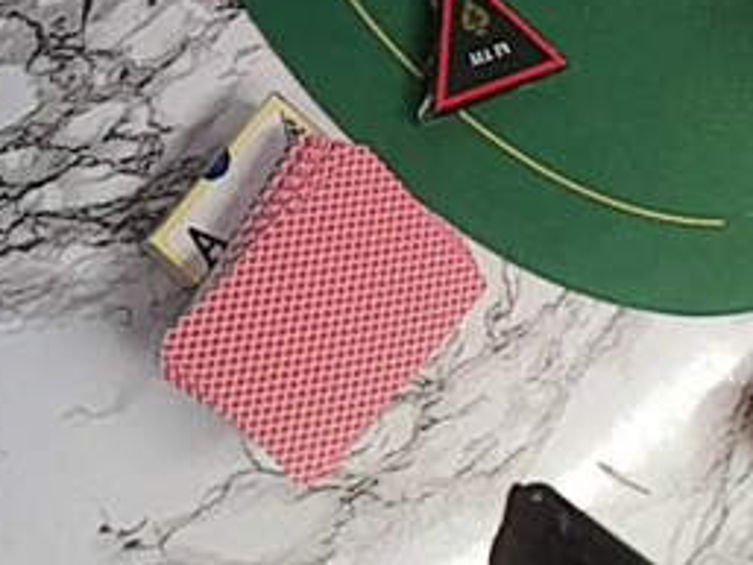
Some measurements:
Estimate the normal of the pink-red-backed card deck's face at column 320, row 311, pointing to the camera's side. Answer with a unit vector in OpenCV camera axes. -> [0.37, -0.10, -0.92]
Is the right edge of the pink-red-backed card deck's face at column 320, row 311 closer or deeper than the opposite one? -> deeper
